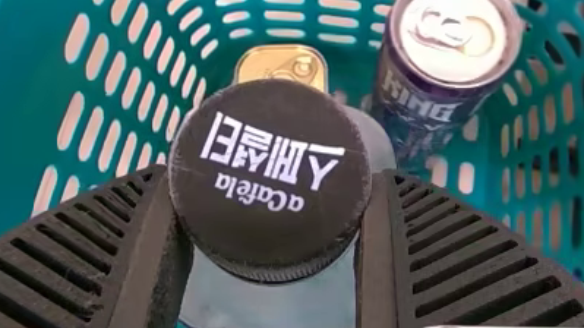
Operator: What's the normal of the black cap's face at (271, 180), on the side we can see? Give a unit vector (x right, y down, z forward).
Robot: (-0.01, -0.31, -0.95)
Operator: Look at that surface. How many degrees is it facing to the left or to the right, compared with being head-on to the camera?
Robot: 3 degrees left
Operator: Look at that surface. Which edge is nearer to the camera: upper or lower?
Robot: Lower
